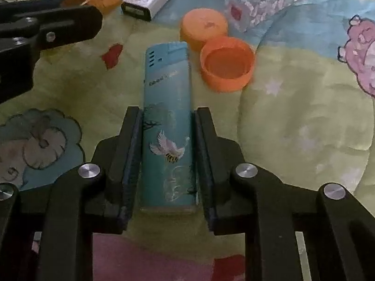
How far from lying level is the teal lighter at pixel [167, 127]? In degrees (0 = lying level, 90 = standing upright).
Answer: 3 degrees.
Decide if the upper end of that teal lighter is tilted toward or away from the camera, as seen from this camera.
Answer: Away from the camera.
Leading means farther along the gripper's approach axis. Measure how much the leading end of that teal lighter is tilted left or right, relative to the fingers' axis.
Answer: 2 degrees left.
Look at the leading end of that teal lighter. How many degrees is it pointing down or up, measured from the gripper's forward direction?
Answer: 35 degrees up.
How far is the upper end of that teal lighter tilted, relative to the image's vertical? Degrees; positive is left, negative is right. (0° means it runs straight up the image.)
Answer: 1
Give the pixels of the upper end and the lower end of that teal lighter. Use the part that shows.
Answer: [165, 42] and [169, 211]
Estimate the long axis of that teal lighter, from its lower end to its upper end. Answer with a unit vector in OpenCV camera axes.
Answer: x=-0.06, y=-0.94, z=0.35
